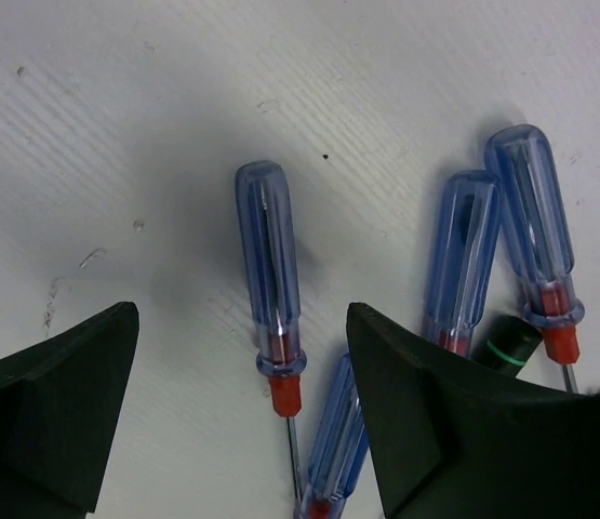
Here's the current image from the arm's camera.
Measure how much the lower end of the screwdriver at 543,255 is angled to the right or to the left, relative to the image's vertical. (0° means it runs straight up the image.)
12 degrees right
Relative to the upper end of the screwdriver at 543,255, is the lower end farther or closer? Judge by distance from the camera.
farther
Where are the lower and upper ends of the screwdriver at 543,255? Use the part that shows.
571,392 and 516,126
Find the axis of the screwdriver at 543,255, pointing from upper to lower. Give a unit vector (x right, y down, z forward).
[0.38, 0.84, 0.38]
